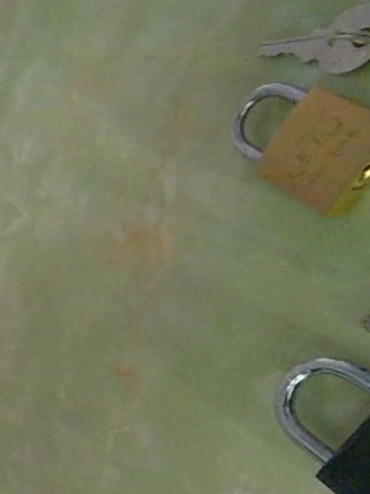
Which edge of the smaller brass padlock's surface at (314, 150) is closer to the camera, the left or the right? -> The right edge
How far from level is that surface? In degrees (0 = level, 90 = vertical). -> 2 deg
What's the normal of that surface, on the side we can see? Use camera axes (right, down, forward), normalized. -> x=-0.58, y=-0.02, z=-0.82
